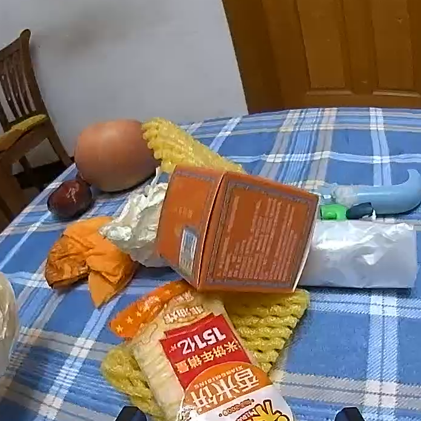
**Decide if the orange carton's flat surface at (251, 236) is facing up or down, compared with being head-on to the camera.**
Down.

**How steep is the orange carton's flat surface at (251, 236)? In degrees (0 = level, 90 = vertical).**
78 degrees.

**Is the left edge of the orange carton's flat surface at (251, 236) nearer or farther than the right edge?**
Nearer.

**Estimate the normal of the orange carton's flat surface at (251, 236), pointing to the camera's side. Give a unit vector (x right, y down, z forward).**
x=0.42, y=0.18, z=-0.89

